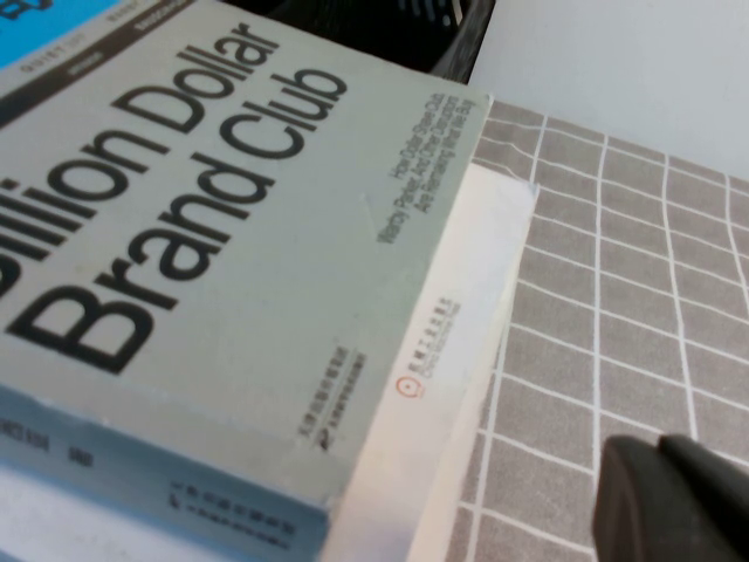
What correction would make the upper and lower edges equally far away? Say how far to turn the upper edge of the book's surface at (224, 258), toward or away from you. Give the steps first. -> Normal (right, down, forward): [0.21, -0.73, -0.65]
Result: Turn it 49 deg toward me.
